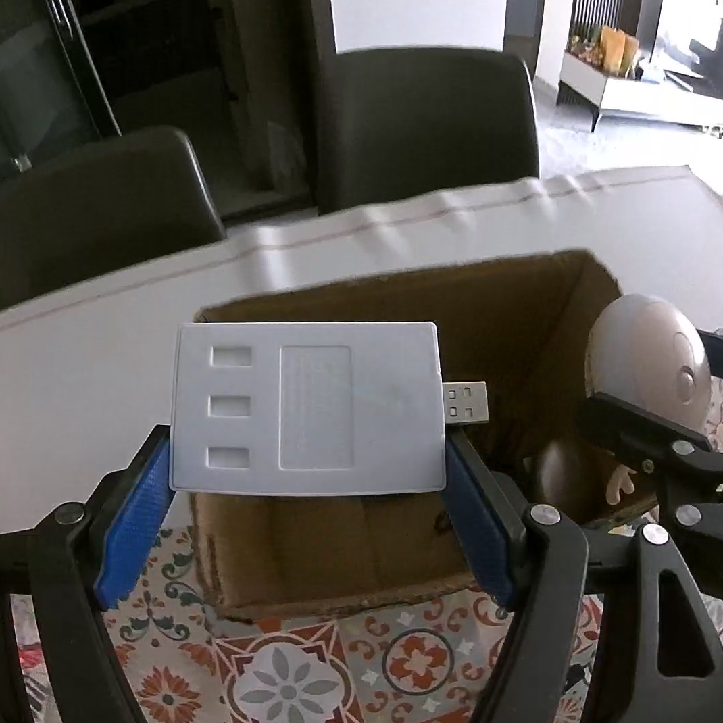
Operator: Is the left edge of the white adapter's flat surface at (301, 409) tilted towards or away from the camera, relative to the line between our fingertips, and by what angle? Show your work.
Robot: Normal (right, down, forward): x=0.11, y=-0.25, z=-0.96
Line between the fingertips: x=0.99, y=0.00, z=0.15
Result: away from the camera by 2°
